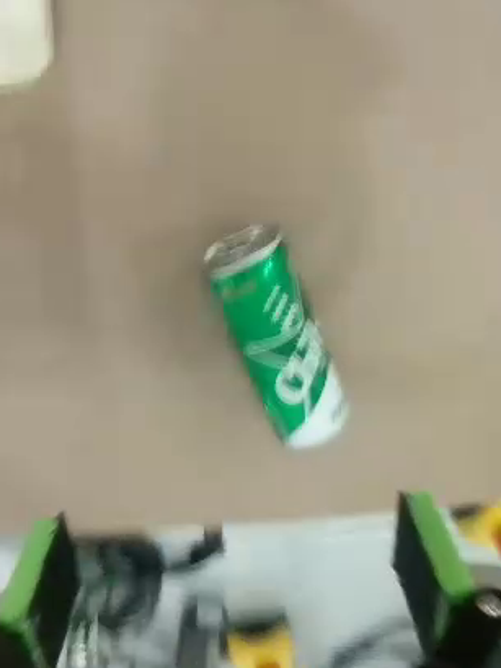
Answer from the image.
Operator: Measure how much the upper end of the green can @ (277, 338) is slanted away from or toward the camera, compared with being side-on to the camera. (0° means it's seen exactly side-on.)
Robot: Toward by 28°.
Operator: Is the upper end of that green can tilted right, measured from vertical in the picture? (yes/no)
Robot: No.
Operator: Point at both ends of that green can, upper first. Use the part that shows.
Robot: (232, 233) and (321, 443)
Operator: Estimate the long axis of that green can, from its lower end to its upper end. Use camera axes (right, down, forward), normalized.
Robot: x=-0.37, y=-0.82, z=-0.43
